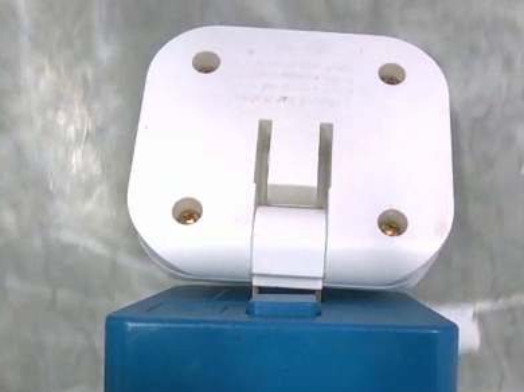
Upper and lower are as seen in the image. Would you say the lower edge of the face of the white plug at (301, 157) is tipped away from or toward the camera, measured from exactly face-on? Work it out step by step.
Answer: Normal (right, down, forward): [-0.06, -0.49, -0.87]
Result: toward
